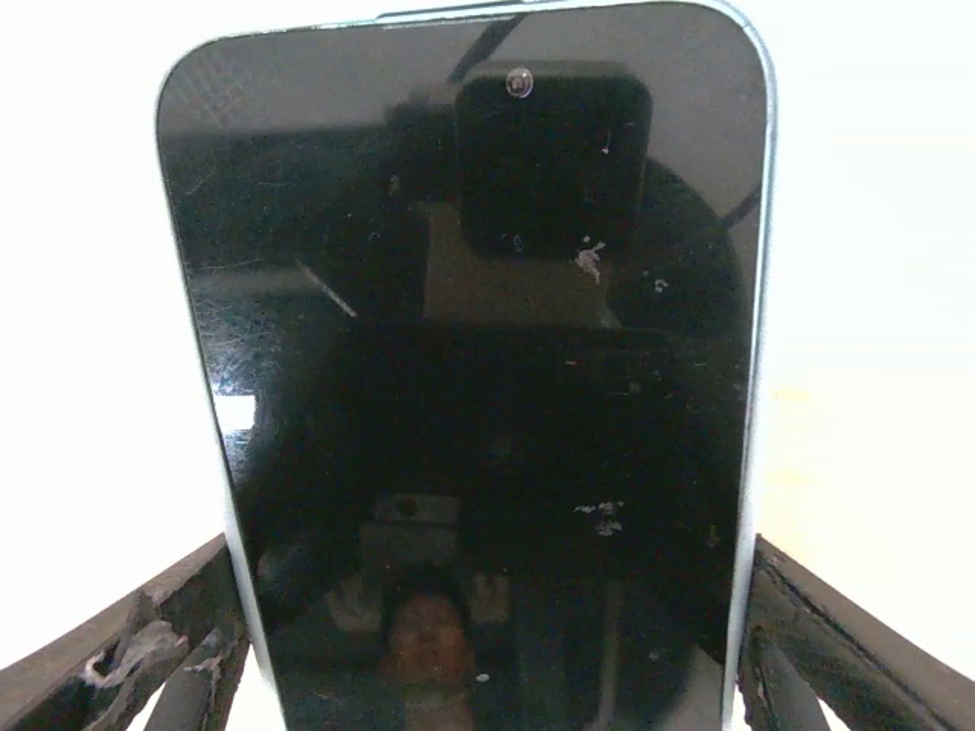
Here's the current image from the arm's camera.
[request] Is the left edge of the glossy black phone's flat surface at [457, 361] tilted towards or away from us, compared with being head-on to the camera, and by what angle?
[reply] 7° away
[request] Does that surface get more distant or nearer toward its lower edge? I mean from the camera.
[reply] more distant
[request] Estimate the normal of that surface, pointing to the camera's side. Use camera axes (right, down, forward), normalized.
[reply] x=-0.07, y=0.22, z=-0.97
